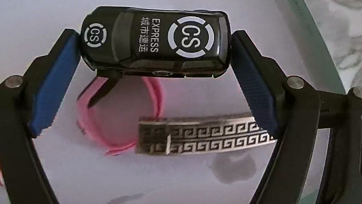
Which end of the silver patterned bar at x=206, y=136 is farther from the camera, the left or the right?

Right.

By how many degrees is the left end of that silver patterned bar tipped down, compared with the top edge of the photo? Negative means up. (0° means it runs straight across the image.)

4

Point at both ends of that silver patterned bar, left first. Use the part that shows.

x=136, y=136 and x=275, y=127

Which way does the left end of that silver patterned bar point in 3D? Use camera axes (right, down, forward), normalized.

(-0.99, -0.01, -0.15)

